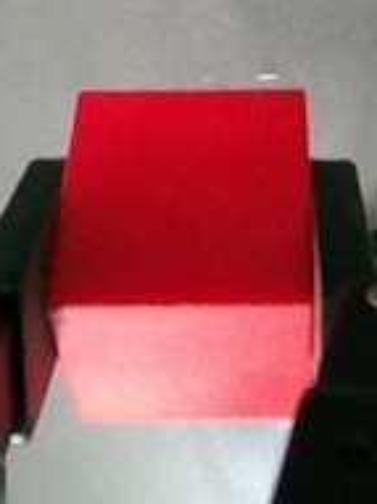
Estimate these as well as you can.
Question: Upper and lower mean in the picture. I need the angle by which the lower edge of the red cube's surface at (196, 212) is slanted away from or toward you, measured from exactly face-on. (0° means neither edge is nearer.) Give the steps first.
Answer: Normal (right, down, forward): x=-0.06, y=-0.51, z=-0.86
Result: toward me by 33 degrees

